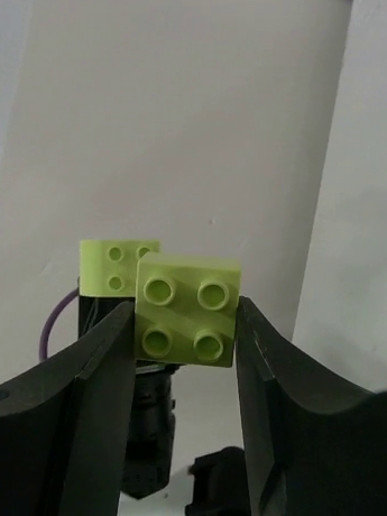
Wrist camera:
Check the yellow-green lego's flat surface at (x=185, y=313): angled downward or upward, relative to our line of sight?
down

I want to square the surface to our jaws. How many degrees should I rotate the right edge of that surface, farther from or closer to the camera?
turn it closer to the camera by 3°

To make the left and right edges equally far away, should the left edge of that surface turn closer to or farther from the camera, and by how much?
turn it farther from the camera by 1°

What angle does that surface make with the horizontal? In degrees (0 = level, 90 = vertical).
90°

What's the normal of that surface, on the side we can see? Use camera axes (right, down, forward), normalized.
[0.03, 0.10, -0.99]

